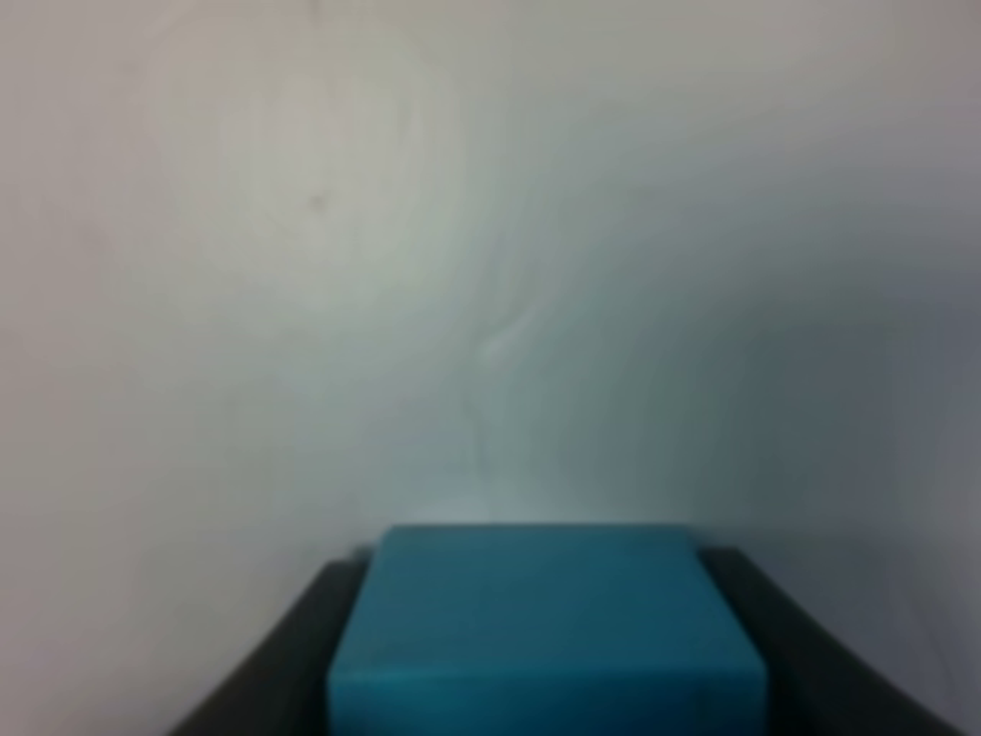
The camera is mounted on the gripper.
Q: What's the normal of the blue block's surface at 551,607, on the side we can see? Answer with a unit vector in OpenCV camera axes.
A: (0.00, -0.95, -0.30)
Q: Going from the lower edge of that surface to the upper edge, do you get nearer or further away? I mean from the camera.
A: further away
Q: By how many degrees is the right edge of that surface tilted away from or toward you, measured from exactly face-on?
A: 3° away
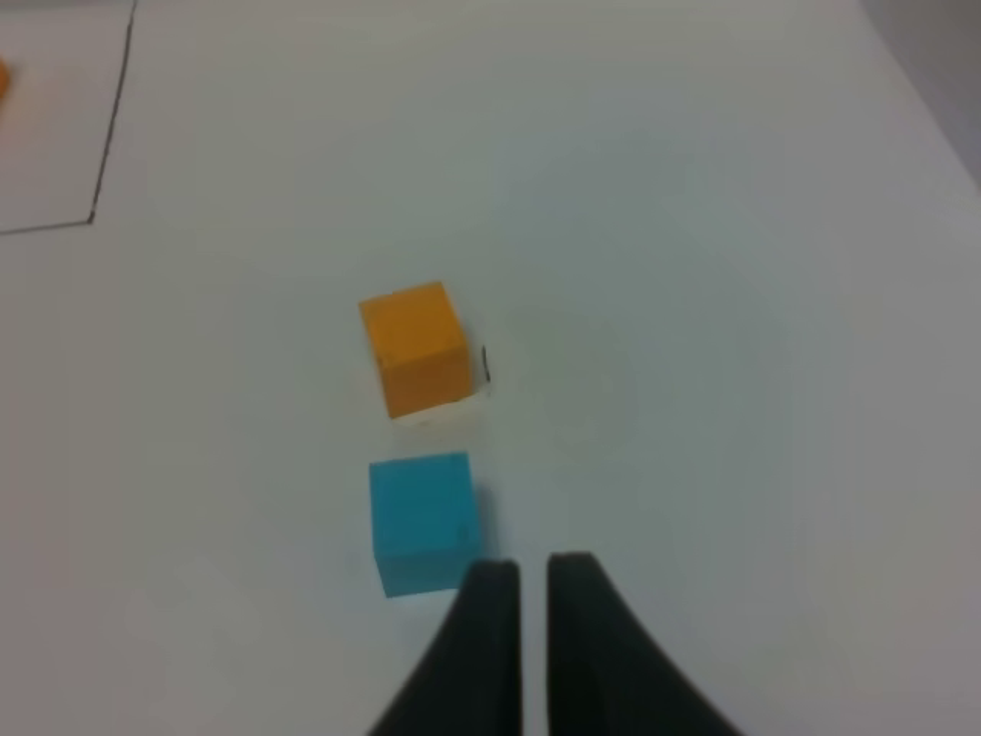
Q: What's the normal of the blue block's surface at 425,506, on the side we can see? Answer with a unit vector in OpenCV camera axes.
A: (-0.03, -0.56, -0.83)
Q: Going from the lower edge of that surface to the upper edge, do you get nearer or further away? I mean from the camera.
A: further away
